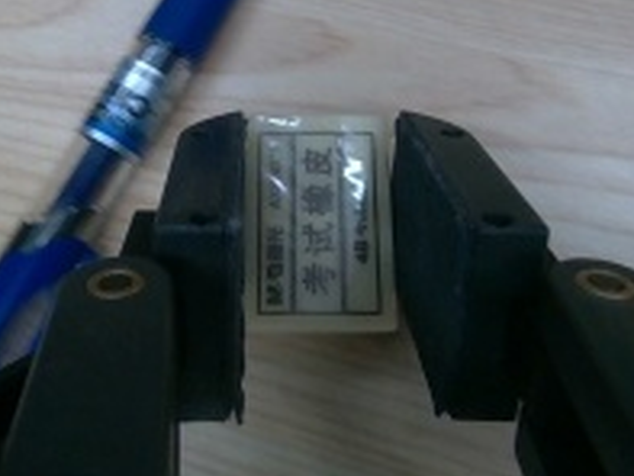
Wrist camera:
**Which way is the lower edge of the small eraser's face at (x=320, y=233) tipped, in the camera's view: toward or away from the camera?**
Toward the camera.

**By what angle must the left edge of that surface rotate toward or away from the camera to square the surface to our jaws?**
Turn it 1 degree away from the camera.

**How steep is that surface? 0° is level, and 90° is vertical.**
8 degrees.

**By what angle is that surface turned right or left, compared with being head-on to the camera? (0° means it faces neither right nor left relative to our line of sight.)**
7 degrees right.

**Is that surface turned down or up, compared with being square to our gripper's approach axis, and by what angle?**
34 degrees up.

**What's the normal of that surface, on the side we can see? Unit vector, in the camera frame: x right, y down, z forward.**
[0.12, -0.15, -0.98]

